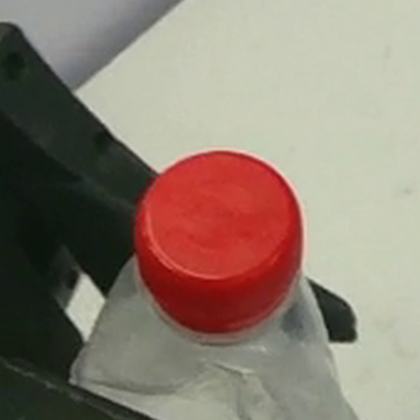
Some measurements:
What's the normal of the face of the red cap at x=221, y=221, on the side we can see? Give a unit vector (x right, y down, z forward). (-0.04, -0.49, -0.87)
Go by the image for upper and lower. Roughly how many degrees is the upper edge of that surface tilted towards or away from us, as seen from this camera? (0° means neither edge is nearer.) away from us by 29 degrees
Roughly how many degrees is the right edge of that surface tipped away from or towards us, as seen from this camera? towards us by 2 degrees
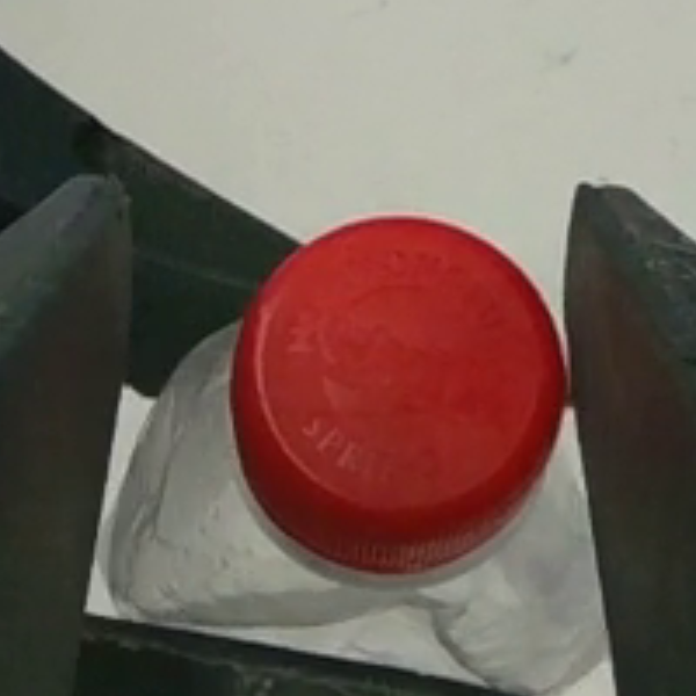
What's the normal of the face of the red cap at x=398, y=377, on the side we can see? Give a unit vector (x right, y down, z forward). (-0.06, -0.30, -0.95)
